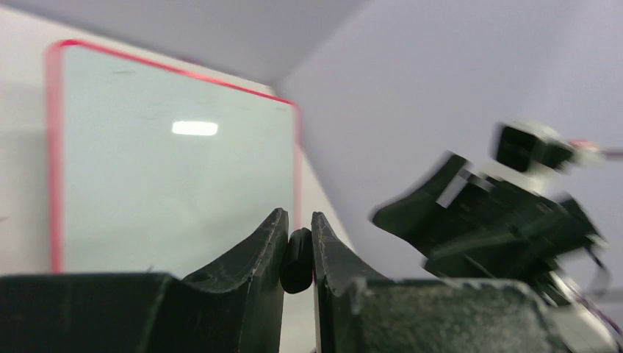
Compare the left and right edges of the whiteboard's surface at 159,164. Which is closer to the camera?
the left edge

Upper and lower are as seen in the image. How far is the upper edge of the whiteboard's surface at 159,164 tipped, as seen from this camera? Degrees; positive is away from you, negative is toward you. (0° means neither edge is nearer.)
-1

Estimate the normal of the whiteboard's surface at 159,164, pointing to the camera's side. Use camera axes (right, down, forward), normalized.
x=0.80, y=0.05, z=-0.60

